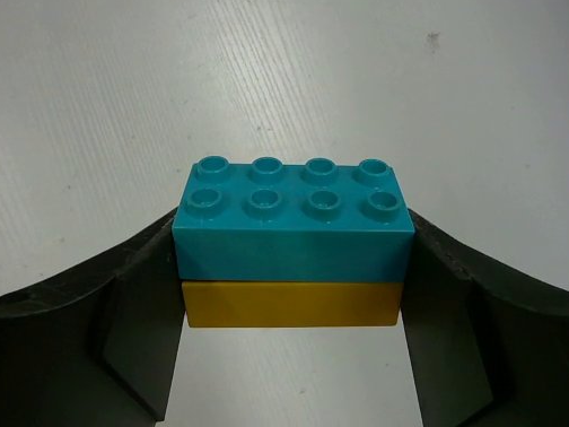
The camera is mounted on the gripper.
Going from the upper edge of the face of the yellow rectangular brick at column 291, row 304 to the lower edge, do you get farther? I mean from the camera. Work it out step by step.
Normal (right, down, forward): (0.00, 0.64, -0.77)
Result: yes
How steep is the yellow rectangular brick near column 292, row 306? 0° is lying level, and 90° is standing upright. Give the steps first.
Ends: left column 180, row 306; right column 403, row 305
Axis, right to left (right, down, forward): (-1.00, 0.00, -0.01)
Up: (0.23, -0.03, -0.97)
Result: 13°
